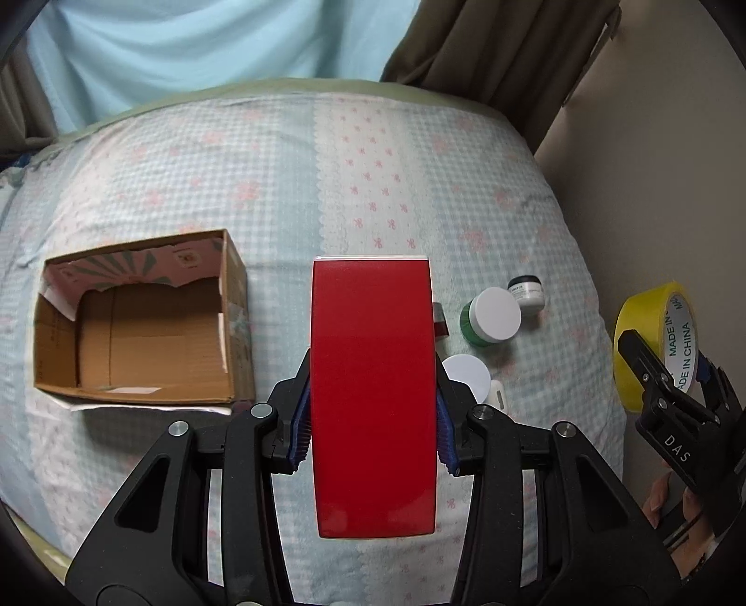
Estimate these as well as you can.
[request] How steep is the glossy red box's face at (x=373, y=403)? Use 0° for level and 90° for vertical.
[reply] 9 degrees
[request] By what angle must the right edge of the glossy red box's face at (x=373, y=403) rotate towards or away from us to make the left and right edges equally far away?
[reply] turn it 2 degrees towards us
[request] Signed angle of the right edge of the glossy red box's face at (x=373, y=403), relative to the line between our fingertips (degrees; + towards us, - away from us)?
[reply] -2
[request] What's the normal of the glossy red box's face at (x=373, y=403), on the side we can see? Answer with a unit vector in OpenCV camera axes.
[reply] (0.04, -0.21, -0.98)
